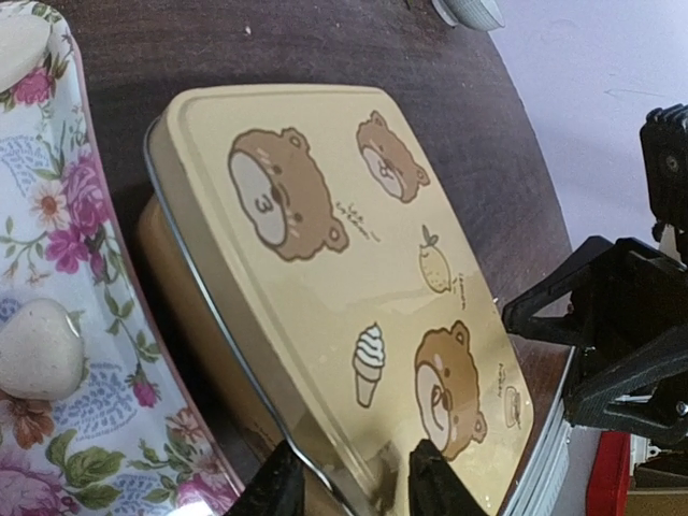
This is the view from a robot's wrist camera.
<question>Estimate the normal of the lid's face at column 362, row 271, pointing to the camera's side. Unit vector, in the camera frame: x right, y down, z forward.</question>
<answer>x=0.65, y=-0.26, z=-0.71</answer>
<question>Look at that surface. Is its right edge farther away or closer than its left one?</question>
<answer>farther away</answer>
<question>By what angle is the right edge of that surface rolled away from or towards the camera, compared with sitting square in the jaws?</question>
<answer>away by 42 deg</answer>
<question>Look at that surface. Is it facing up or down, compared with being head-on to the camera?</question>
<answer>up</answer>
